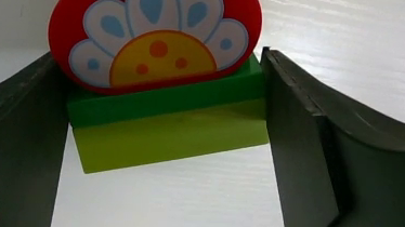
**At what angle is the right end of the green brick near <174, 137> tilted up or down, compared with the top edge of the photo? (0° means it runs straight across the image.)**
up by 10 degrees

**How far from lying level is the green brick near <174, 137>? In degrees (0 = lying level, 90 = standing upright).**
1 degree

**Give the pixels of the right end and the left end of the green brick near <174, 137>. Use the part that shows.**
<269, 120> and <76, 154>

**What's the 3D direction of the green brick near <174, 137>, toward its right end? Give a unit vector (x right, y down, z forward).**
[0.98, -0.17, 0.02]

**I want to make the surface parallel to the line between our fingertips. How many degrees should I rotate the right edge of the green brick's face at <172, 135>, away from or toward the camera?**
turn it toward the camera by 4 degrees

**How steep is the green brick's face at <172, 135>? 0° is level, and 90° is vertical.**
4 degrees

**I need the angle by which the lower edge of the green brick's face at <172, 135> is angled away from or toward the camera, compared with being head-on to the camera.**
away by 34 degrees

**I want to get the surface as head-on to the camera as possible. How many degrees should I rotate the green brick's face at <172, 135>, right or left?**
turn it left by 3 degrees

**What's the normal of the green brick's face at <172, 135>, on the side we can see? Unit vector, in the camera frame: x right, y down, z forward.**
[0.11, 0.52, -0.85]

